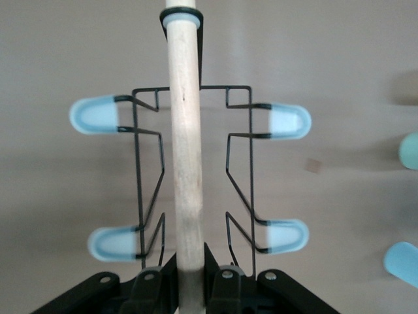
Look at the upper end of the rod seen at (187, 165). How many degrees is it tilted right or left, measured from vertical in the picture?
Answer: 2 degrees left
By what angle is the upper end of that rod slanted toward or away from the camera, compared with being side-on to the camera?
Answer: 7 degrees toward the camera
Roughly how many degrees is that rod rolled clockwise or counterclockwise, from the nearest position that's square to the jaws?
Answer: 1 degree counterclockwise
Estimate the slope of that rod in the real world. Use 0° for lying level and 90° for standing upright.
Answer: 6 degrees
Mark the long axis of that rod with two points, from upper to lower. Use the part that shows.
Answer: (182, 19) and (193, 313)
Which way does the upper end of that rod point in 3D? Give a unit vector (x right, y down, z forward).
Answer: x=-0.03, y=-1.00, z=-0.05
